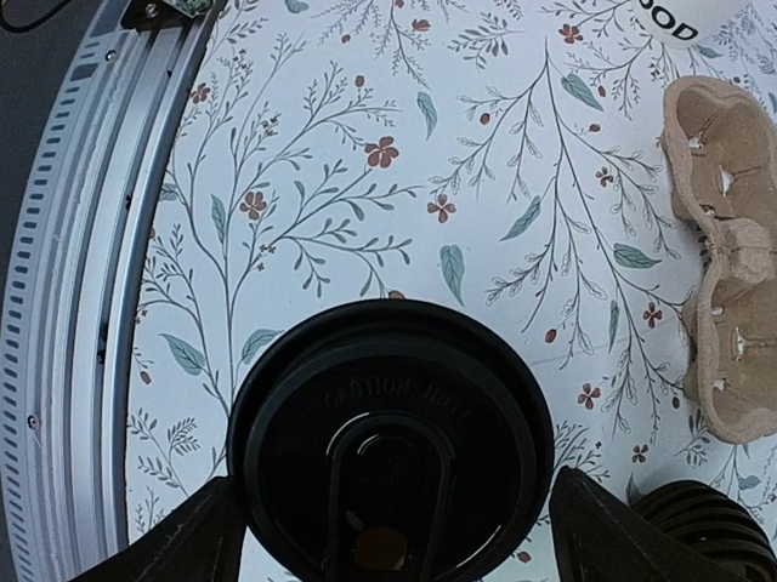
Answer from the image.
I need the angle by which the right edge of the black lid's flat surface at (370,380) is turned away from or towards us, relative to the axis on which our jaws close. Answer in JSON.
{"direction": "towards", "degrees": 2}

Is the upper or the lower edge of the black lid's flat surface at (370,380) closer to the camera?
The upper edge.

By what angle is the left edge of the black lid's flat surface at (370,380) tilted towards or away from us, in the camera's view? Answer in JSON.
{"direction": "away", "degrees": 5}

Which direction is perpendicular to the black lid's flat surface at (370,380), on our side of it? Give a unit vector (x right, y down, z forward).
(-0.04, 0.07, -1.00)

